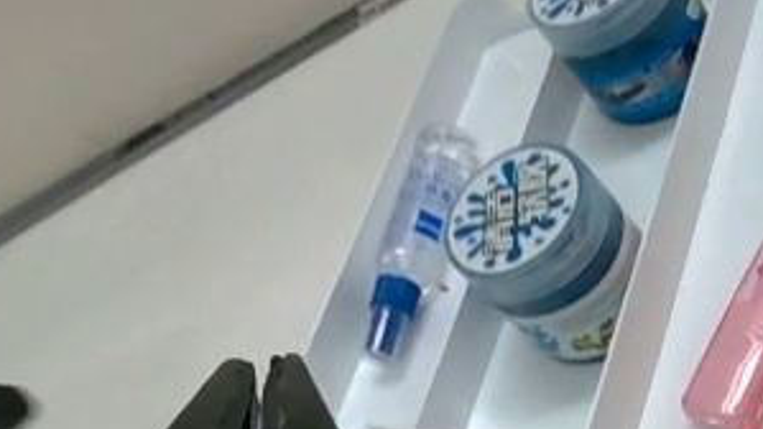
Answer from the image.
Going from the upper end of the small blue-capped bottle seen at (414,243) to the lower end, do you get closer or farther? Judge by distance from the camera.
closer
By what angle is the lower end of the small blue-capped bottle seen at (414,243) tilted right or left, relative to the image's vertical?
left by 18 degrees
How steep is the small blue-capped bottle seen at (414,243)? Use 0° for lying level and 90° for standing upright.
4 degrees
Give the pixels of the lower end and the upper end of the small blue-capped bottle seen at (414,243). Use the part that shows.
(377,359) and (452,126)
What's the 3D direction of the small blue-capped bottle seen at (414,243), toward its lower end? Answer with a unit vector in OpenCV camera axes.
[-0.29, 0.85, -0.44]
